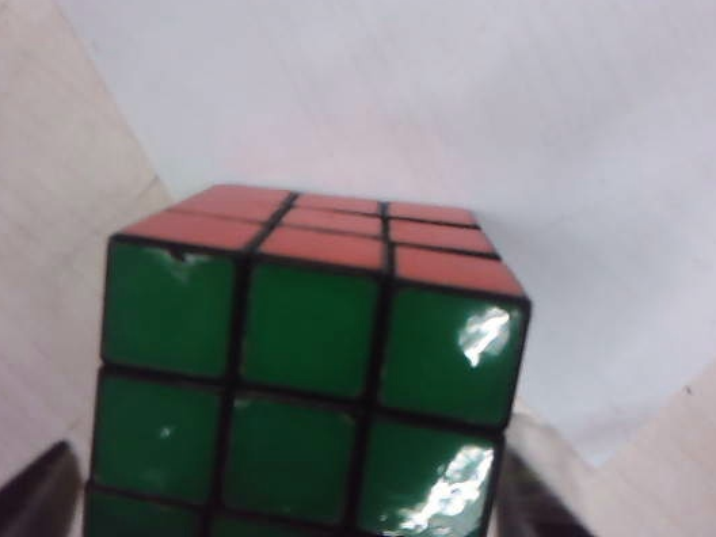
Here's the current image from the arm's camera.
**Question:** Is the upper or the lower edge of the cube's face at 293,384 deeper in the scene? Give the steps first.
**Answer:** Normal (right, down, forward): x=-0.07, y=0.23, z=-0.97
Result: The lower edge

